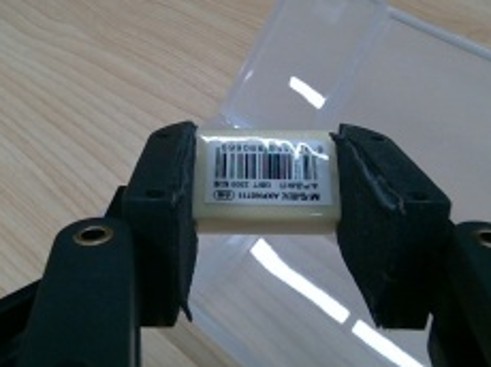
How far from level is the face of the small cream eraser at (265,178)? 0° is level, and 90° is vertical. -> 12°
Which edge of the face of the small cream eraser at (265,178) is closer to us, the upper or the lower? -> the lower edge
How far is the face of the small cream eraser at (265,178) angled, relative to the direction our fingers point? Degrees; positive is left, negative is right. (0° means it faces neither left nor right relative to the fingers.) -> 0
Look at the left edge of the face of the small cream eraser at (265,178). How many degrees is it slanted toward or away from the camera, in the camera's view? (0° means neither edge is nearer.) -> toward the camera by 5°
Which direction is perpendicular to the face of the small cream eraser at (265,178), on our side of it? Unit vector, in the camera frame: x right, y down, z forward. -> [0.04, -0.38, -0.93]
